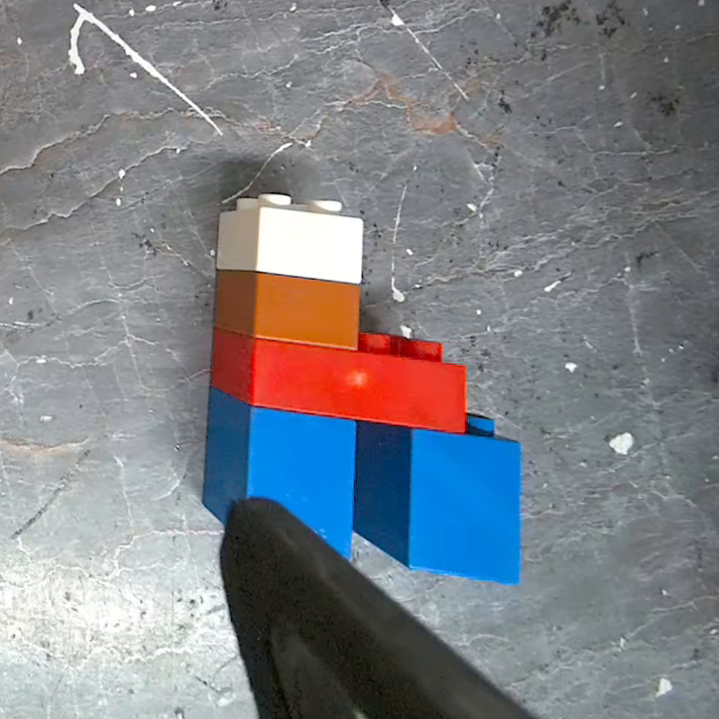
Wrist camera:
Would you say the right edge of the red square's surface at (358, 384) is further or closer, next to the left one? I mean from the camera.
Further.
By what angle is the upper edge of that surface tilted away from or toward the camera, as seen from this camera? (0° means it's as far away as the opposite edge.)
Toward by 8 deg.
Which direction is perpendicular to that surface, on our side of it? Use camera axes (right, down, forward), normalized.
(0.51, 0.09, -0.85)
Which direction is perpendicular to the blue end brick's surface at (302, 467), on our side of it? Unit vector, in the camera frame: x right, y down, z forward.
(0.49, 0.10, -0.87)
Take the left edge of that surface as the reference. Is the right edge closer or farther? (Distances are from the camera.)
Farther.
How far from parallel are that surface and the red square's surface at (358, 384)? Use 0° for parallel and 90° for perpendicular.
1 deg.
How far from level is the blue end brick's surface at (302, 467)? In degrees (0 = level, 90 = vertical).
1 deg.
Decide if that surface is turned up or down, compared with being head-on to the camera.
Down.
